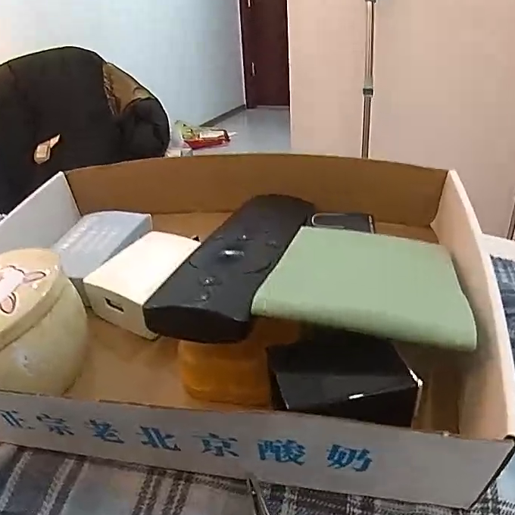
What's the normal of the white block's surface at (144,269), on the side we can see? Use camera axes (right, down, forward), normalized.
x=-0.08, y=-0.85, z=-0.53
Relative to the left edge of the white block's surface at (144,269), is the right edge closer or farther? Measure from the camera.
Closer
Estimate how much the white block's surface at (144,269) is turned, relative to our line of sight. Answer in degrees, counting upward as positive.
58
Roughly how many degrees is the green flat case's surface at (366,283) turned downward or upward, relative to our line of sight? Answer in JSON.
{"direction": "up", "degrees": 67}
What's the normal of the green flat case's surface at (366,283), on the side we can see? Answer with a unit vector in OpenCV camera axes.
x=-0.03, y=-0.94, z=-0.35
